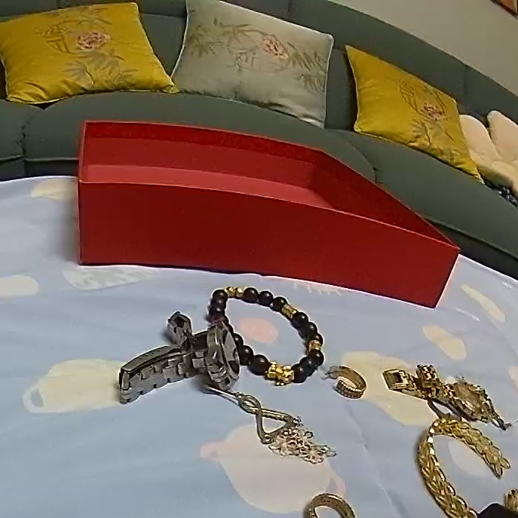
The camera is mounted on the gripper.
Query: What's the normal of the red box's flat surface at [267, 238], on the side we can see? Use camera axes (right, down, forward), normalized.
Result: x=0.26, y=0.44, z=-0.86
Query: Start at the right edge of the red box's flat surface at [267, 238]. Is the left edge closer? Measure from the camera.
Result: yes
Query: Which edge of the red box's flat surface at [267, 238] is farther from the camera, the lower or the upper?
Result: the lower edge
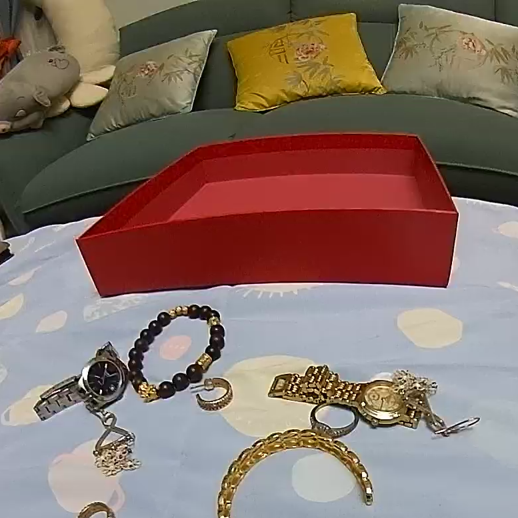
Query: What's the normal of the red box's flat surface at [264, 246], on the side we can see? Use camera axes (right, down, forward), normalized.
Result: x=-0.22, y=0.49, z=-0.84
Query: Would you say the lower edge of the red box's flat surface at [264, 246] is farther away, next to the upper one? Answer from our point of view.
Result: yes
